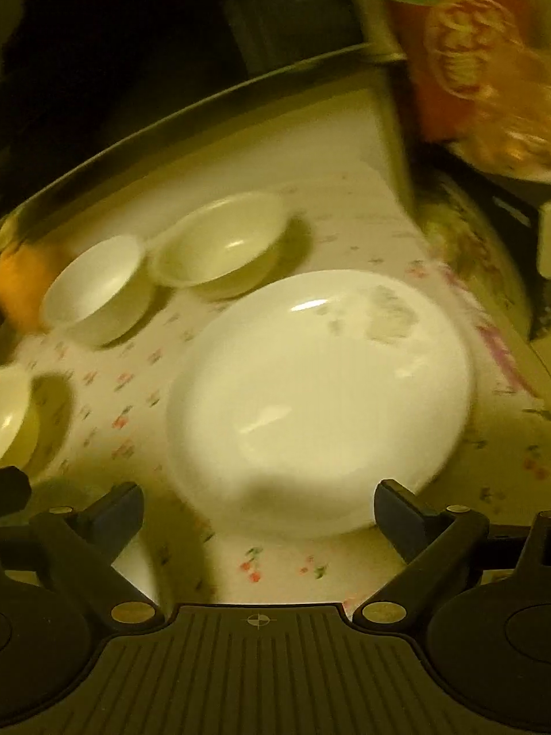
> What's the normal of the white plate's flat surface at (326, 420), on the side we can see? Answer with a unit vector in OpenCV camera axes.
x=-0.33, y=-0.57, z=-0.75
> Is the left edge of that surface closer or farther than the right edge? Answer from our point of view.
farther
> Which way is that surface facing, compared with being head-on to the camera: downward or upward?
up
